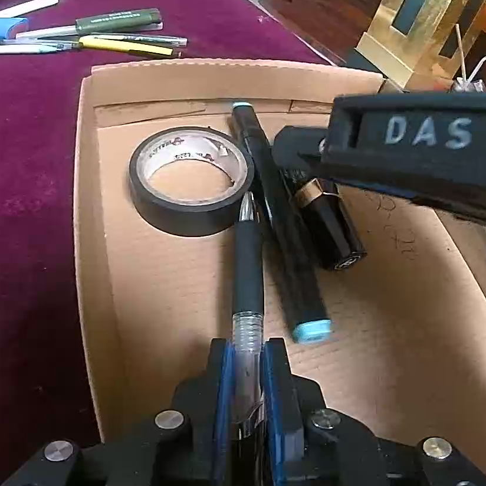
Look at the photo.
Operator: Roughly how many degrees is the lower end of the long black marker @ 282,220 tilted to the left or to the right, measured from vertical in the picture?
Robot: 17 degrees right
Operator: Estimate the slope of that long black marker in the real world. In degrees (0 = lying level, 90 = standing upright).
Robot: 0 degrees
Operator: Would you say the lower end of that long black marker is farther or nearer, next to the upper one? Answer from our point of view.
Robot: nearer
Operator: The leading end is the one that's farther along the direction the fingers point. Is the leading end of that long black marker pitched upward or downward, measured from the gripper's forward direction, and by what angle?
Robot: 43 degrees up
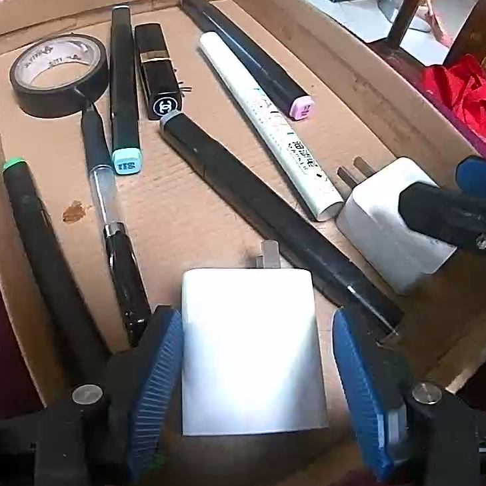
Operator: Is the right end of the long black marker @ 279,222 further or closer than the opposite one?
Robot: closer
